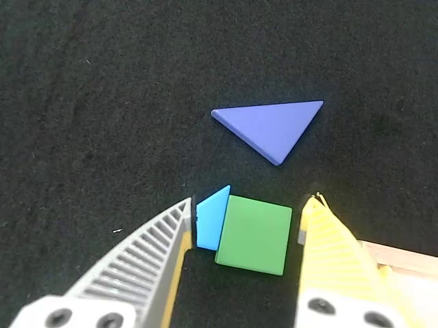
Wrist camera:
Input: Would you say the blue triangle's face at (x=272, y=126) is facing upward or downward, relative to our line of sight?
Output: upward
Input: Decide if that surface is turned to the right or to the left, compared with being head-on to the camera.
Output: to the right
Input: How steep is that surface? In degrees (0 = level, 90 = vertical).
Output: 1°
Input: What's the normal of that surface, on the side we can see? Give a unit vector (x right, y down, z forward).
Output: [0.15, -0.17, -0.97]
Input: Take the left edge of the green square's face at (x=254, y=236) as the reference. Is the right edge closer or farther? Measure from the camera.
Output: farther
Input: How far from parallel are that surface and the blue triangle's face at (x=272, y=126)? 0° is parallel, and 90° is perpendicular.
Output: 2°
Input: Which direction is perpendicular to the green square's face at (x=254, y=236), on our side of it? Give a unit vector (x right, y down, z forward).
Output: [0.17, -0.15, -0.97]
